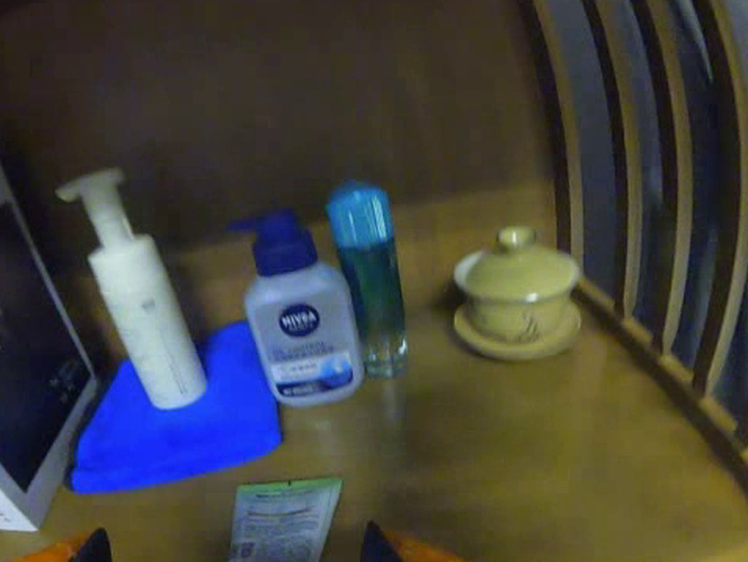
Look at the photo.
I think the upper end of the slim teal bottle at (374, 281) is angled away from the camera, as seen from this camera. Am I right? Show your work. Ends: upper (350, 184); lower (393, 378)
Axis, lower to upper (right, down, forward): (-0.16, -0.83, -0.53)
Result: no
